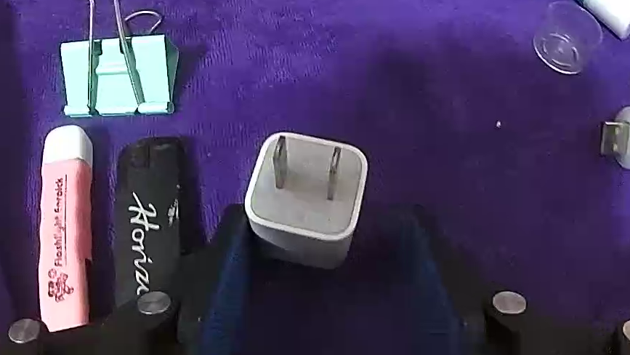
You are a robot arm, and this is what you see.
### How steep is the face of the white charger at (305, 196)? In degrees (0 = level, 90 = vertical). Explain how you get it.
Normal (right, down, forward): (0.03, -0.39, -0.92)
Up: (0.02, -0.44, -0.90)
Result: 3°

